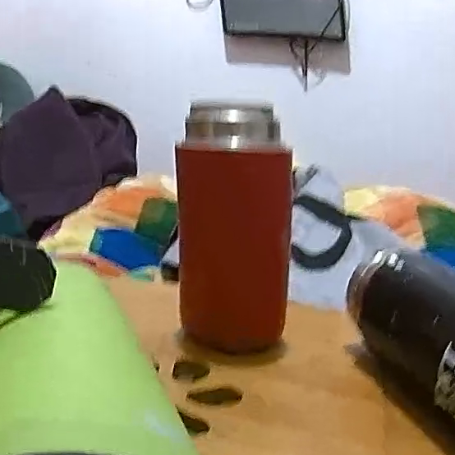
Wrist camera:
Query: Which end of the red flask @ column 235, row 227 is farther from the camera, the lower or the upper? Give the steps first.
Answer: Ends: lower column 234, row 352; upper column 229, row 102
Axis, upper to lower (right, down, forward): (0.00, 0.98, 0.19)
Result: Lower
